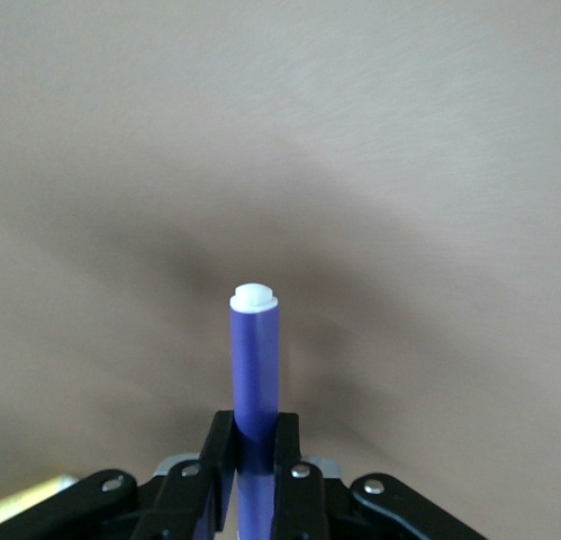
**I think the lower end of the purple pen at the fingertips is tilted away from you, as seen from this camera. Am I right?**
Yes.

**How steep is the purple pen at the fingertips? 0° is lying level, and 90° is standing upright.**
4°.

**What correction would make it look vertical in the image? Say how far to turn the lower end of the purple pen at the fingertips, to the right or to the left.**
Turn it left by 1°.

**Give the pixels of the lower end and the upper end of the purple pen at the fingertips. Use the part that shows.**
(x=256, y=539) and (x=254, y=283)

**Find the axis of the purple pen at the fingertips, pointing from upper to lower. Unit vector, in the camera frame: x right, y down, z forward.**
[-0.01, 0.96, 0.29]

